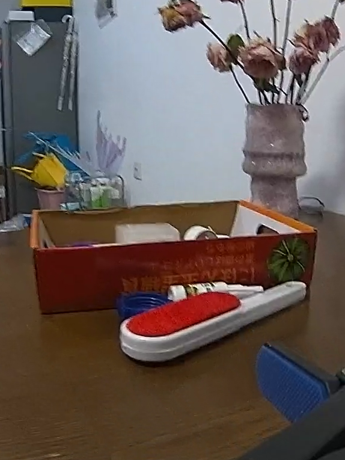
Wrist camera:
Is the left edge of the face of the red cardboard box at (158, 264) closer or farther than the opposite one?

Closer.

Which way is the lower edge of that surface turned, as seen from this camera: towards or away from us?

Away from us.

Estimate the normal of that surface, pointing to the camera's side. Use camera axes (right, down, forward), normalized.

x=0.29, y=0.25, z=-0.92

